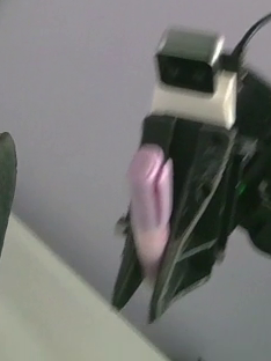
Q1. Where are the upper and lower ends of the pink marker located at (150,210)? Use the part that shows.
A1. (151,145) and (148,279)

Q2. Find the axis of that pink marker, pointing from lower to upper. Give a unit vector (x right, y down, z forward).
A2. [0.00, -0.71, -0.70]

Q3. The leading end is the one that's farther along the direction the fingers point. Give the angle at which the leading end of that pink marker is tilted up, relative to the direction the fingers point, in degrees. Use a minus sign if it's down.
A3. 73

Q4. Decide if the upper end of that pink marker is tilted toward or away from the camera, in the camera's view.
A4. Toward the camera.

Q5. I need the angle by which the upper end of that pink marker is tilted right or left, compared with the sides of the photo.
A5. Right by 1 deg.

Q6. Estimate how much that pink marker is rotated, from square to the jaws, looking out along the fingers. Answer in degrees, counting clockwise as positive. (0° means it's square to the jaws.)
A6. 1

